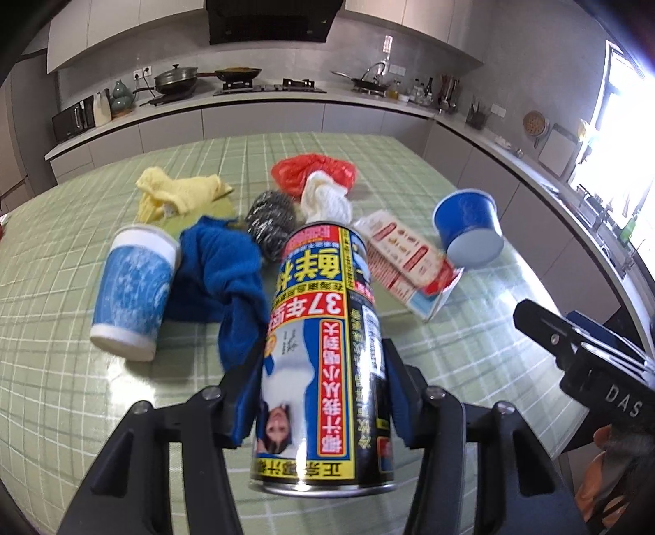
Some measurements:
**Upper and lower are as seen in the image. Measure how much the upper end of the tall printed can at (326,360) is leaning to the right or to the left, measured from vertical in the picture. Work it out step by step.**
Ends: upper (323,221); lower (327,497)
Result: Left by 1°.

